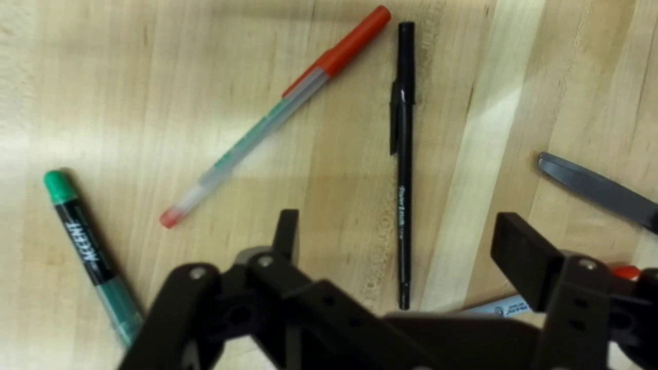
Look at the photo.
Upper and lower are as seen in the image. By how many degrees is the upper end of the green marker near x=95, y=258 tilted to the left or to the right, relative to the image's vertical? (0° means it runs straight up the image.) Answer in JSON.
{"direction": "left", "degrees": 28}
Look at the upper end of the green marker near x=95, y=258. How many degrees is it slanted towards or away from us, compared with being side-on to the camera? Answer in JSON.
{"direction": "towards", "degrees": 8}
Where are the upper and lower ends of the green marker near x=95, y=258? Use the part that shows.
x=48, y=171 and x=139, y=342
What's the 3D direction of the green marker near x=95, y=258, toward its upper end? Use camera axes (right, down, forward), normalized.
(-0.35, -0.92, -0.19)
